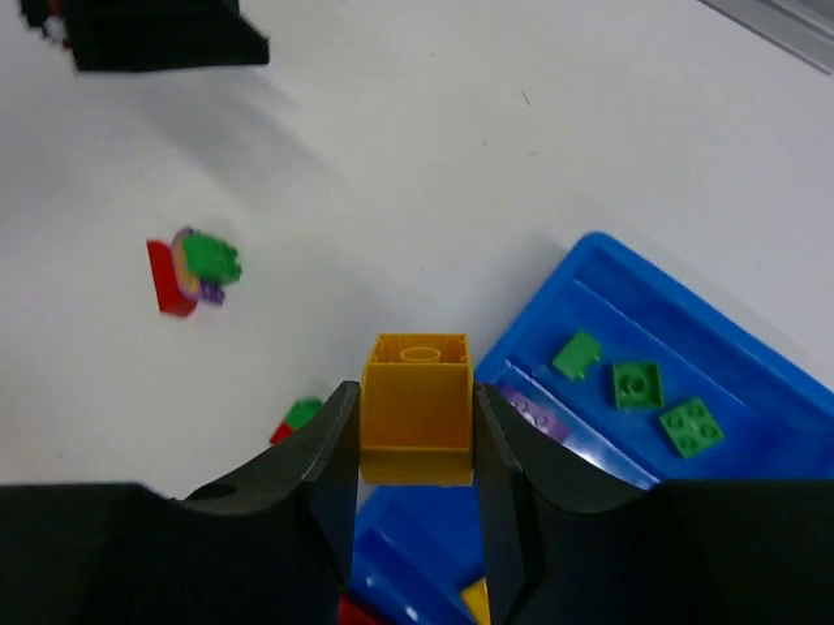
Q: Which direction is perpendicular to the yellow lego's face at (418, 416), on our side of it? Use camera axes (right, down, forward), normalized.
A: (-0.08, -0.40, -0.91)
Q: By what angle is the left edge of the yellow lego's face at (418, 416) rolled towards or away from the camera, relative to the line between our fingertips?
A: Away by 4°
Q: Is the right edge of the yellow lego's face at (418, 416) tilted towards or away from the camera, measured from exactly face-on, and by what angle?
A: Towards by 4°
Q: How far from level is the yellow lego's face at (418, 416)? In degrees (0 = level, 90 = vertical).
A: 13°
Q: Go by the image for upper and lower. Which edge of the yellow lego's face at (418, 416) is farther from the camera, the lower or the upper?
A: Upper
